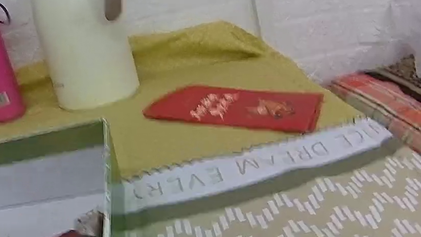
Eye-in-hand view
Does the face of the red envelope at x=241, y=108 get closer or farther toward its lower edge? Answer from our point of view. closer
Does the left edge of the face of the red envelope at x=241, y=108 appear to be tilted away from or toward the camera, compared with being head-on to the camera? away
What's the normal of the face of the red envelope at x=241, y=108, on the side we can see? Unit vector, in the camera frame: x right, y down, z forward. x=-0.13, y=-0.90, z=-0.41
